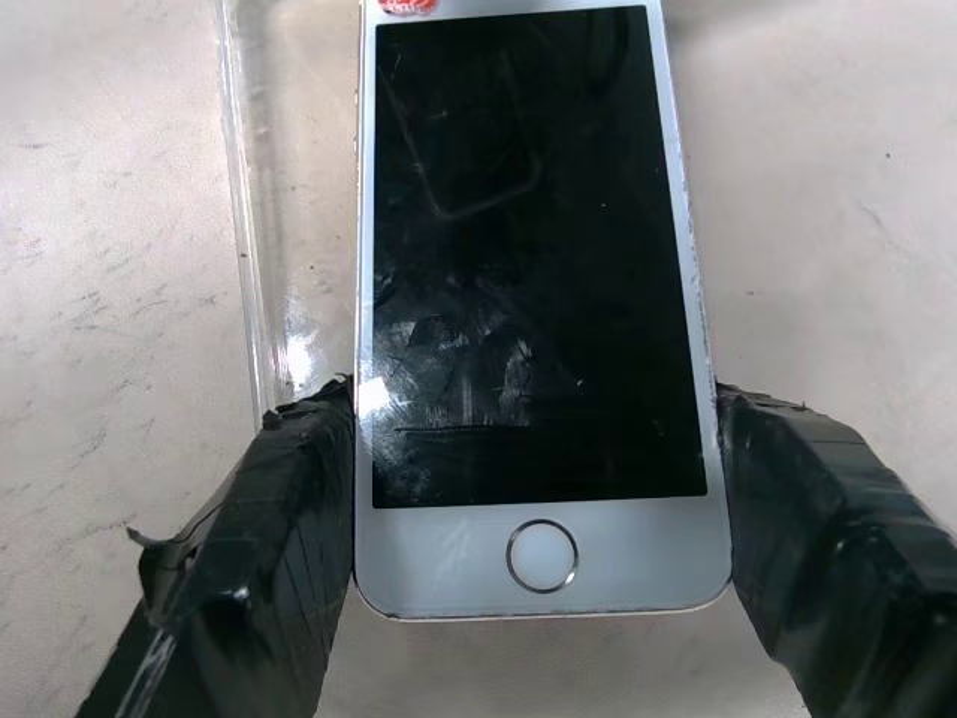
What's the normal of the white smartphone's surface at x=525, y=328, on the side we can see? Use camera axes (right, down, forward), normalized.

x=-0.05, y=-0.23, z=-0.97

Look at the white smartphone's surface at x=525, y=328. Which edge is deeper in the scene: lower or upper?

The upper edge

